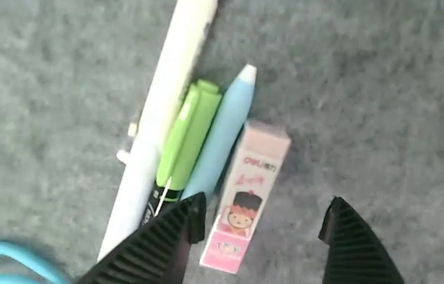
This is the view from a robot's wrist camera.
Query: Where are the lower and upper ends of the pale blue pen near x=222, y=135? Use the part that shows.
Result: x=194, y=204 and x=251, y=65
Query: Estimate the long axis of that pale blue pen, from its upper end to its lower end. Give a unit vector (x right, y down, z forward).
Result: [-0.37, 0.91, 0.19]
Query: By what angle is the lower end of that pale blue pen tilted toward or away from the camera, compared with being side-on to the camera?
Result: 11° away from the camera.
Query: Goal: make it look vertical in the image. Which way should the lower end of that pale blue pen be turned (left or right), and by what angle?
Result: Turn it 22° right.
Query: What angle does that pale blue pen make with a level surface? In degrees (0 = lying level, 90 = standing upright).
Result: 1°.
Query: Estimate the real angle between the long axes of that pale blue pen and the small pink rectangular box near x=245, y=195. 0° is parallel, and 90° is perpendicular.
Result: 6°.
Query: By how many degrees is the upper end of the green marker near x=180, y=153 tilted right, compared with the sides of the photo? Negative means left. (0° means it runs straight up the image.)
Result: 23
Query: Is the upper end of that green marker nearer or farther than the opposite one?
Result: Nearer.
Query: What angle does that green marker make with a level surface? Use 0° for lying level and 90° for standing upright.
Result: 3°.
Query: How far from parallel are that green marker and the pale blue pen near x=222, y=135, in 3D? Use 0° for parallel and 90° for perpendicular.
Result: 4°.
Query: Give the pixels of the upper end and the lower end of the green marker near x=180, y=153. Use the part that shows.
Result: x=211, y=82 and x=148, y=227
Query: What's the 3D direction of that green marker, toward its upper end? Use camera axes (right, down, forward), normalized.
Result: [0.41, -0.88, -0.25]
